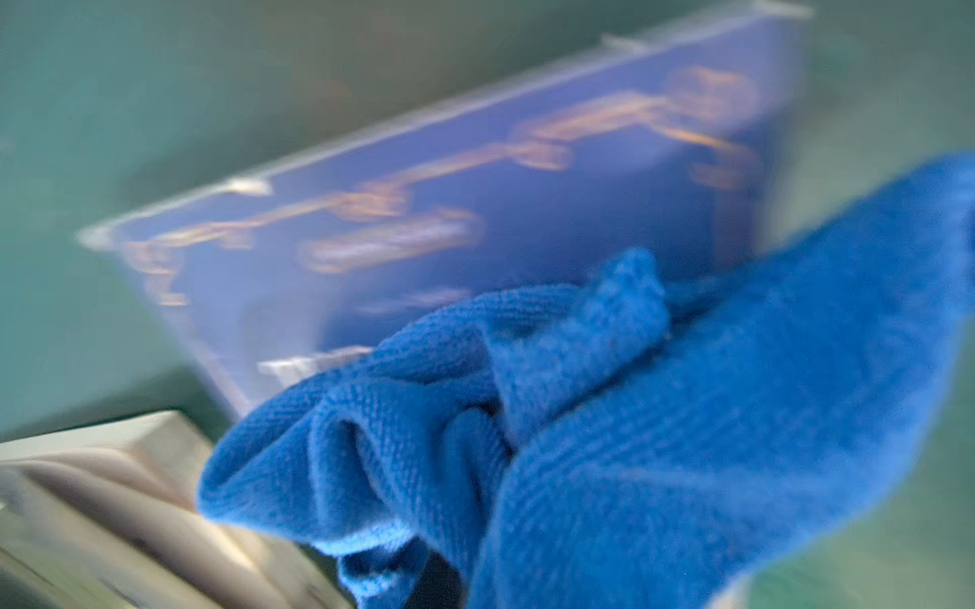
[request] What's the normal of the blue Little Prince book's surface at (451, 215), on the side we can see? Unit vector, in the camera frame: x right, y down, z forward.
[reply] x=-0.11, y=0.49, z=-0.86
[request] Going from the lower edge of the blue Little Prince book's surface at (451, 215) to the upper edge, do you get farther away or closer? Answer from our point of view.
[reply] Closer.
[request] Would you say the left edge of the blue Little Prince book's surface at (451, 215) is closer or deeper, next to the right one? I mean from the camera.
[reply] Deeper.
